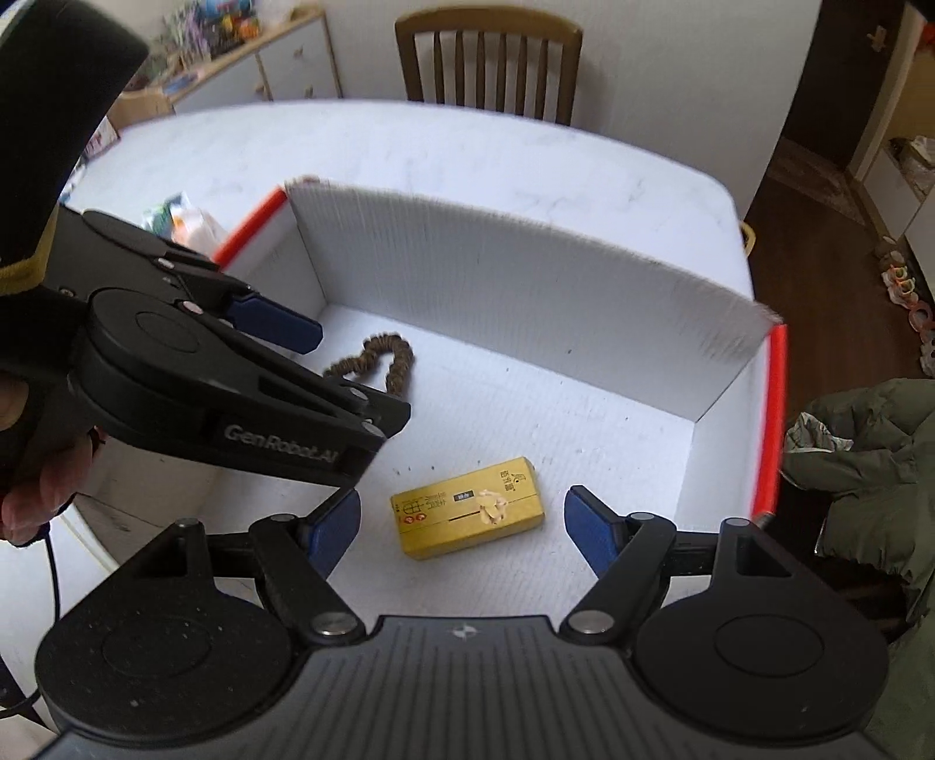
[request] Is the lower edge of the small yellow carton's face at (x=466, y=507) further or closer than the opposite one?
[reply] Closer
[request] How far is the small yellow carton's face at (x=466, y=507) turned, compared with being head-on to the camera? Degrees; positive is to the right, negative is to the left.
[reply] -4
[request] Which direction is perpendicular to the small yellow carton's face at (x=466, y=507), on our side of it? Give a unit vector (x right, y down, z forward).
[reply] (-0.07, -0.49, -0.87)
